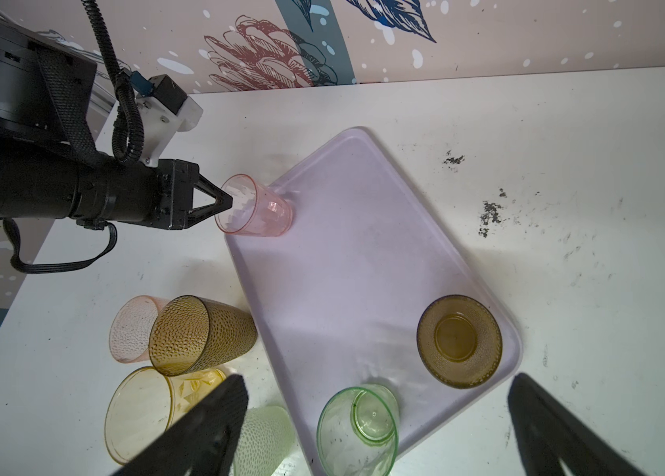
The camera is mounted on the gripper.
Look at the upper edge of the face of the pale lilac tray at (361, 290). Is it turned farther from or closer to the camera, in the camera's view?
Farther.
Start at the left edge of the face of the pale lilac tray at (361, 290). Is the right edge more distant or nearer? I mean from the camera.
Nearer.
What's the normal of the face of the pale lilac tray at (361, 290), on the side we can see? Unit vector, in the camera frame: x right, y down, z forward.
x=-0.38, y=-0.31, z=-0.87
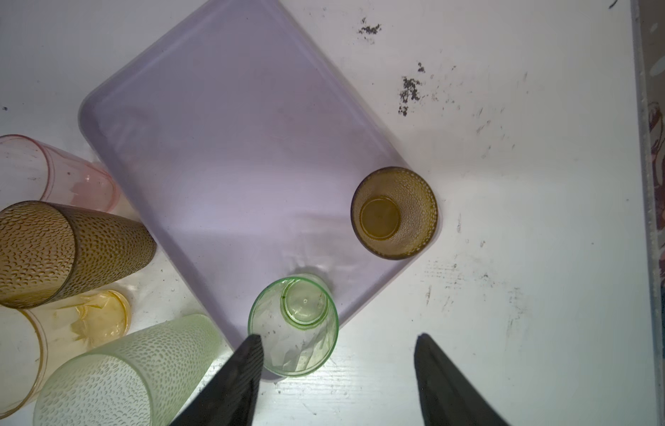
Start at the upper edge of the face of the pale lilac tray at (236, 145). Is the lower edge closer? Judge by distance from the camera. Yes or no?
Yes.
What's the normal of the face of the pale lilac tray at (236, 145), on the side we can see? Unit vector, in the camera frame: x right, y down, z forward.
x=-0.03, y=-0.08, z=-1.00
